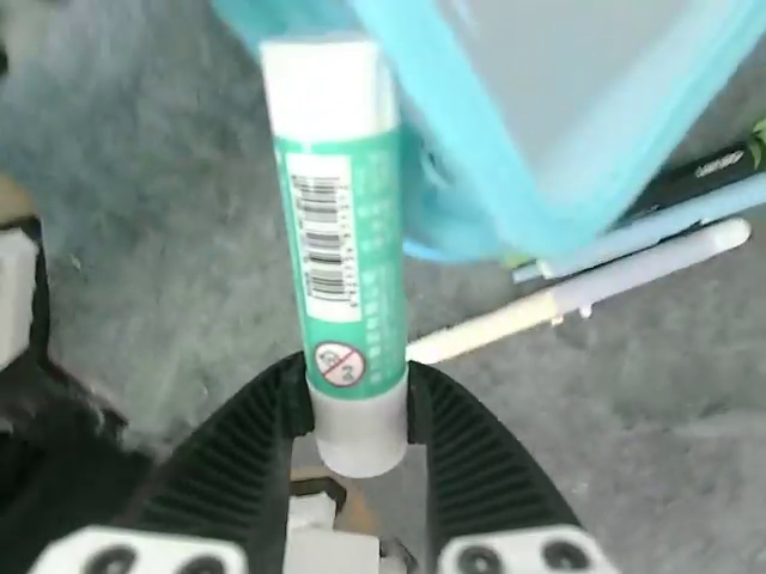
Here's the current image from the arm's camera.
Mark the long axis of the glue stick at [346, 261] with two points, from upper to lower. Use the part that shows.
[326, 36] and [365, 476]
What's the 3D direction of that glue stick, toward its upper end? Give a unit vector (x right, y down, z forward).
[-0.05, -0.87, -0.50]
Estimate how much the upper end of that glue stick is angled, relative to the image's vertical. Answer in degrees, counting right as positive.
-5
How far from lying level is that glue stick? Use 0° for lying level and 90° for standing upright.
7 degrees
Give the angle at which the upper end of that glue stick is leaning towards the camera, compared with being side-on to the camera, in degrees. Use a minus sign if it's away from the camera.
32
